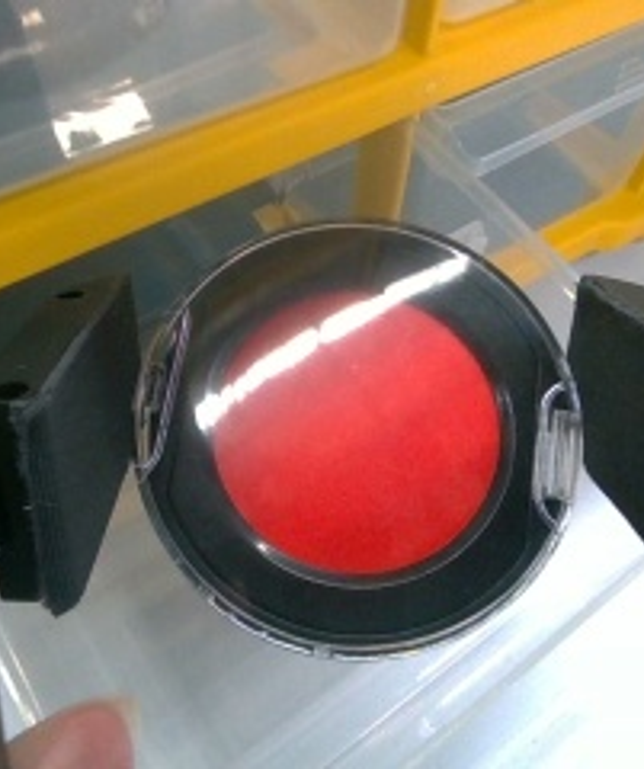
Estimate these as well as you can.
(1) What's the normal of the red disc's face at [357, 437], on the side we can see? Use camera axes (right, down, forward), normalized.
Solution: [0.02, -0.20, -0.98]
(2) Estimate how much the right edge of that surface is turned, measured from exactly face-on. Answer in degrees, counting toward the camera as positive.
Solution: -4
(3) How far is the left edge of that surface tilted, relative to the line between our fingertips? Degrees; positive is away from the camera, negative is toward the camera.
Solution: 0
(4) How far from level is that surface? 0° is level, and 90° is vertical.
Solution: 19 degrees
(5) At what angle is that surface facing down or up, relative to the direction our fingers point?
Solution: 29 degrees up
